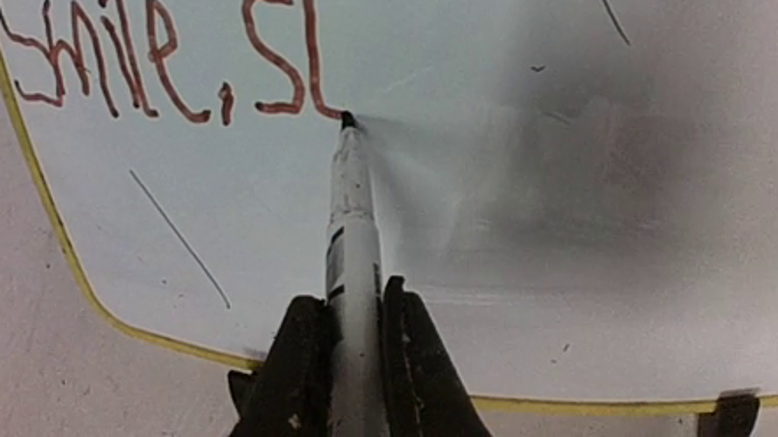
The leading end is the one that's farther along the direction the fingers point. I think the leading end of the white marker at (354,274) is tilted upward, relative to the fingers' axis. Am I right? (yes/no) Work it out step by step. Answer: Ends: upper (349,113); lower (360,436)
Axis, lower to upper (right, down, forward): (-0.07, -0.56, 0.83)
Fingers: (-0.05, -0.71, 0.70)
Result: No.
